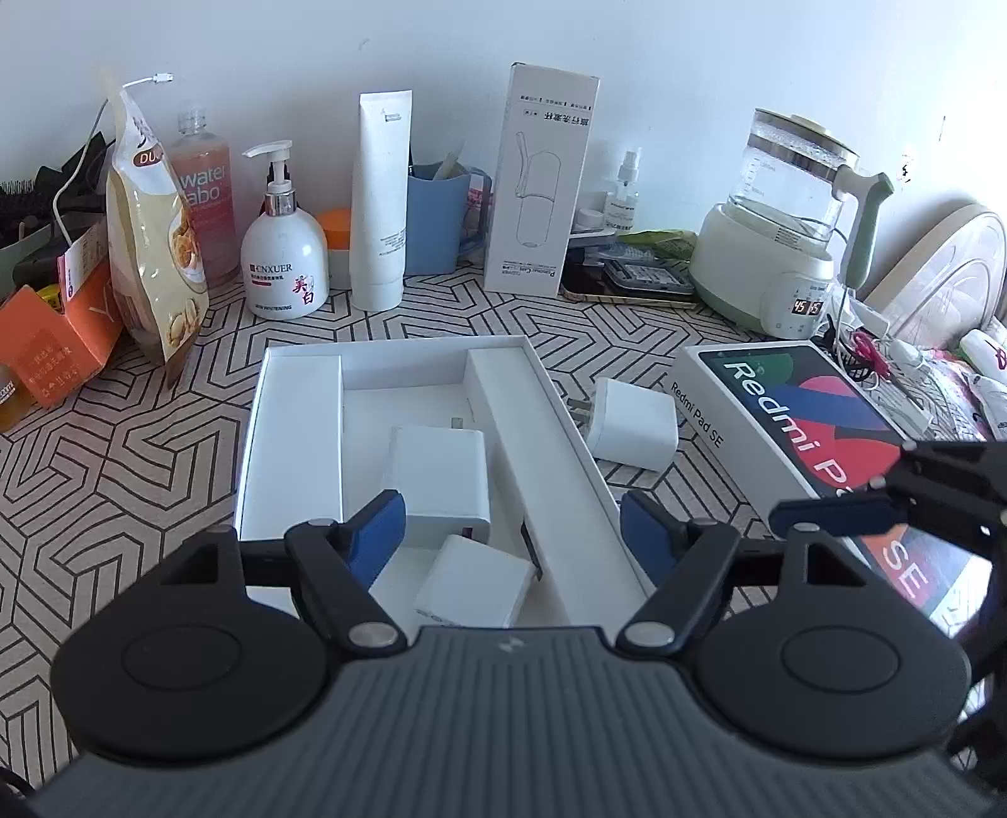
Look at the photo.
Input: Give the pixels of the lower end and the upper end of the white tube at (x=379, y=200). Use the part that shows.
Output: (x=375, y=311) and (x=389, y=90)
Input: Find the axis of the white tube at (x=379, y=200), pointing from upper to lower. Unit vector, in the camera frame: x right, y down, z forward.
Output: [-0.14, 0.79, 0.60]
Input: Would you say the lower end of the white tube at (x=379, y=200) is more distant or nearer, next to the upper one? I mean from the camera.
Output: more distant
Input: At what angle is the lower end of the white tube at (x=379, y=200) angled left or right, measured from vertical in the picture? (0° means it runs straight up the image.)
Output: left by 4°
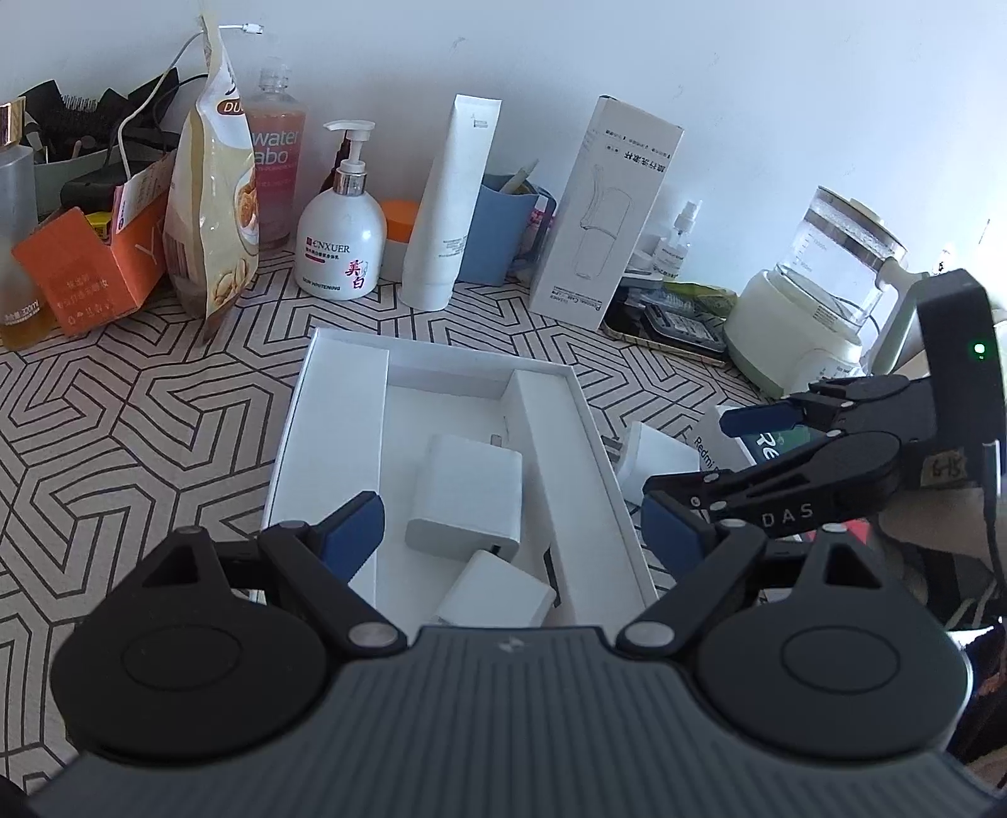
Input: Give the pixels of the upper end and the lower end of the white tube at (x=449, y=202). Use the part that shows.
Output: (x=483, y=95) and (x=419, y=310)
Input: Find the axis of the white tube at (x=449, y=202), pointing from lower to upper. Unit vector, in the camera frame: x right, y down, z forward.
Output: [0.30, -0.75, -0.58]
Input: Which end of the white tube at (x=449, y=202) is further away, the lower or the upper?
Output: lower
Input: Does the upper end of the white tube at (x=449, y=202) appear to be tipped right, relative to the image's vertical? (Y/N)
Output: Y
